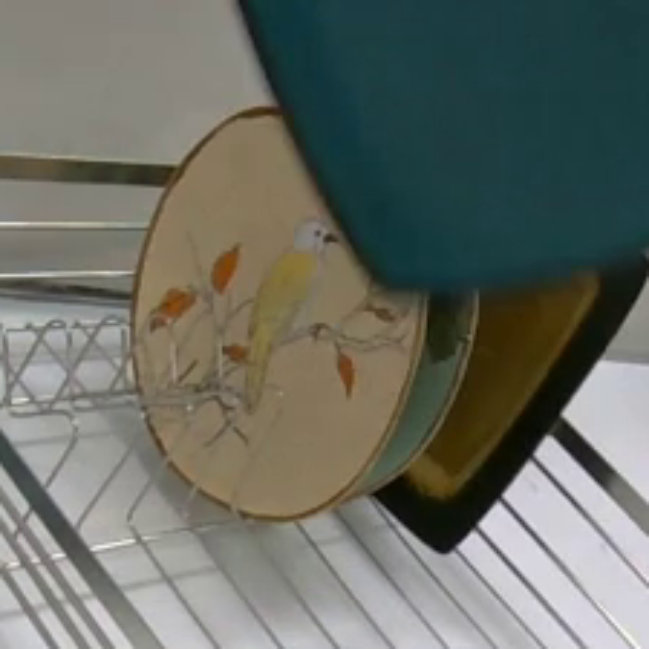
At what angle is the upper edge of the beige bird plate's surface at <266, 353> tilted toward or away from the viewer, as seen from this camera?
away by 8 degrees
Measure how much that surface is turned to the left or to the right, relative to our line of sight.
left by 42 degrees
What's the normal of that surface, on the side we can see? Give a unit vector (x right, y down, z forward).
x=-0.62, y=-0.13, z=-0.77
